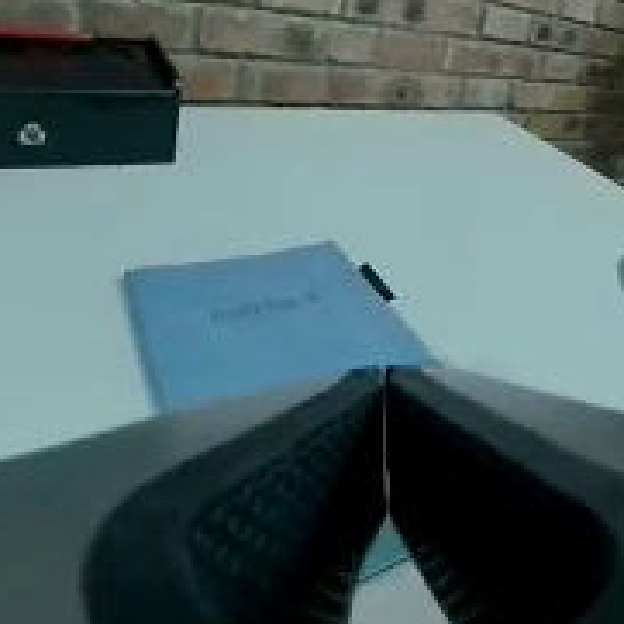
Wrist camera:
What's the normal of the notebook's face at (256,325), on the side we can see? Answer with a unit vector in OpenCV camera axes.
(0.16, -0.72, -0.68)
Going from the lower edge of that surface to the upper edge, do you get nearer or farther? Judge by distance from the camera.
farther
